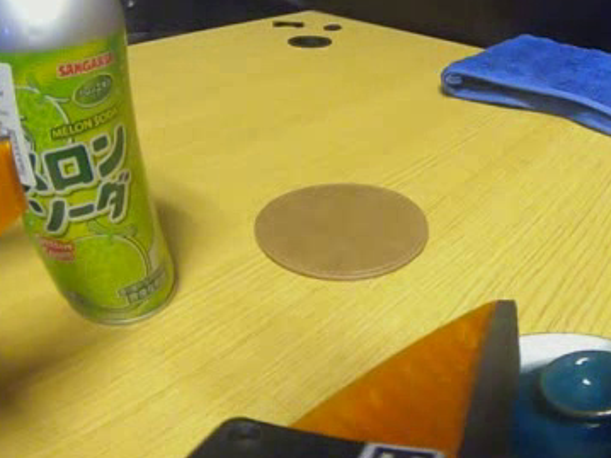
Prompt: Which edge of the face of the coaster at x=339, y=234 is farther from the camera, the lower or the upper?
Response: upper

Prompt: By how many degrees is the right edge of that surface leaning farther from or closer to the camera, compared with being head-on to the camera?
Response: closer by 4°

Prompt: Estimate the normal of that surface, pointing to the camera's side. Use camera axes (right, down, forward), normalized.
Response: [-0.07, -0.81, -0.58]

